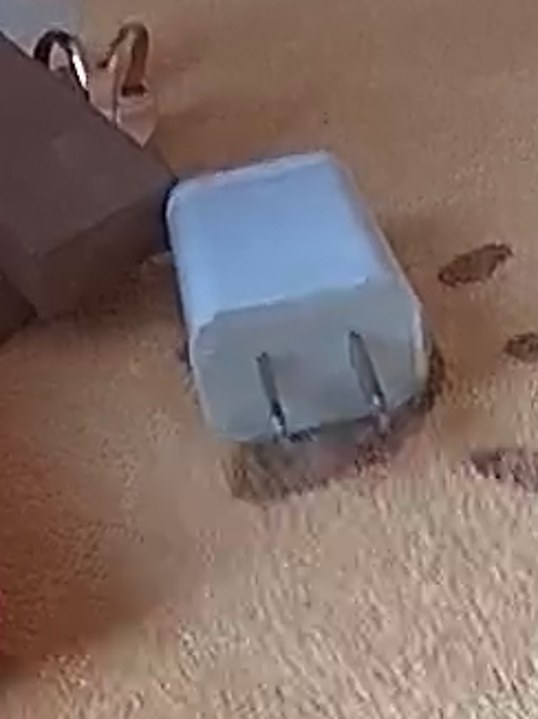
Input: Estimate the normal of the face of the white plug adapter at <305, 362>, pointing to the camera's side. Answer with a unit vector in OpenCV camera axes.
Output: x=0.08, y=0.46, z=-0.88
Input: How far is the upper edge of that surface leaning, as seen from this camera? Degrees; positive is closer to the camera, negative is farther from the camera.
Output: 28
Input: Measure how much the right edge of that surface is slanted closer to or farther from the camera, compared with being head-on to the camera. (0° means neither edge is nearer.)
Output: Farther from the camera by 6 degrees.
